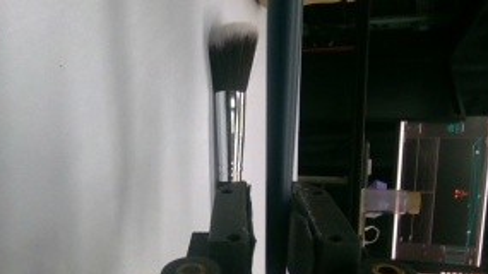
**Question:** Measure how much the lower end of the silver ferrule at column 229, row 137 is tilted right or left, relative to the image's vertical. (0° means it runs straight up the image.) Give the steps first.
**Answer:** Ends: lower column 227, row 182; upper column 231, row 91
Result: Left by 2 degrees

